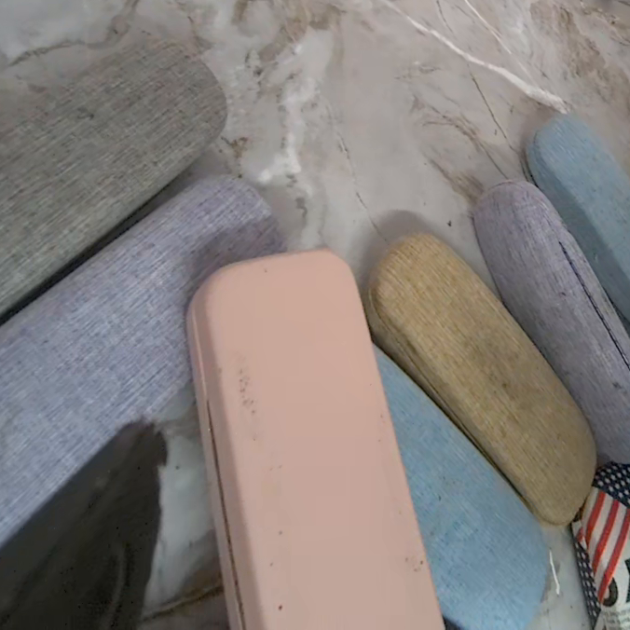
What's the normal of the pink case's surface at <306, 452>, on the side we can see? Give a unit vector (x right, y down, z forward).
(0.47, -0.23, -0.85)
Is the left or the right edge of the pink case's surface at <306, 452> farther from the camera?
right
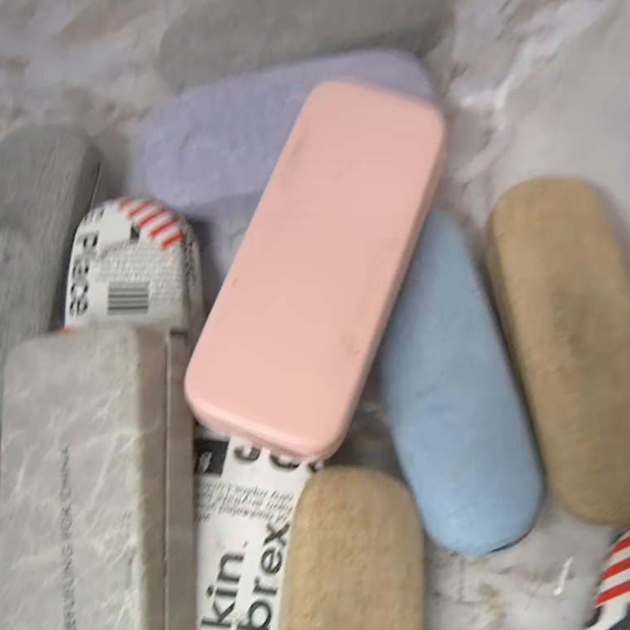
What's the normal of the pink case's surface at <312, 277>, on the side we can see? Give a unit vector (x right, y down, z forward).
(-0.16, -0.39, -0.90)
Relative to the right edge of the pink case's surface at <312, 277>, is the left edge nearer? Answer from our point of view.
no
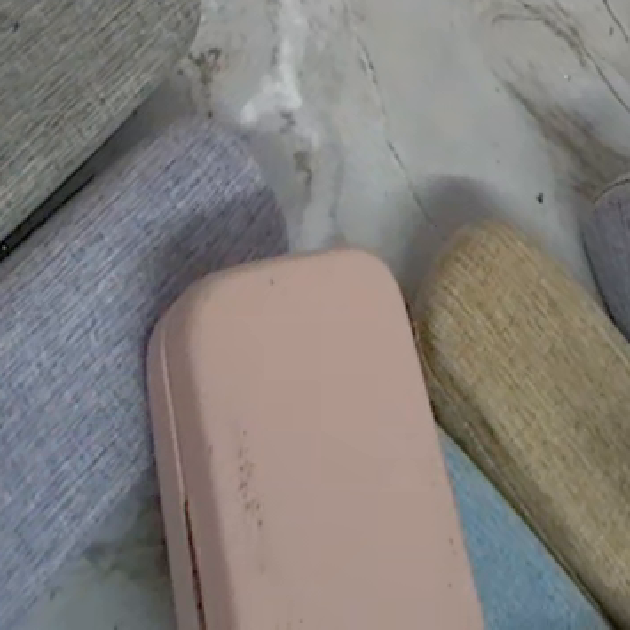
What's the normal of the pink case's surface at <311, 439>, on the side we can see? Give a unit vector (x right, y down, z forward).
(0.51, -0.25, -0.82)
